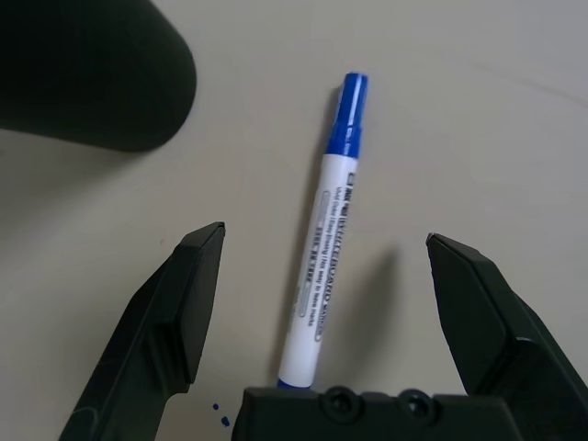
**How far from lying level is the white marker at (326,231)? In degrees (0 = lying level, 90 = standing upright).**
0°

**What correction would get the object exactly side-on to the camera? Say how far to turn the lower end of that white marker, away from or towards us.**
Turn it towards us by 6°

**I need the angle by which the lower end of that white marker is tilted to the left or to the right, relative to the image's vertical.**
To the left by 11°

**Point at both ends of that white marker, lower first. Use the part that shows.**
(294,390) and (357,73)

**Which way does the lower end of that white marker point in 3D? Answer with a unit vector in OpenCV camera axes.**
x=-0.18, y=0.98, z=0.08

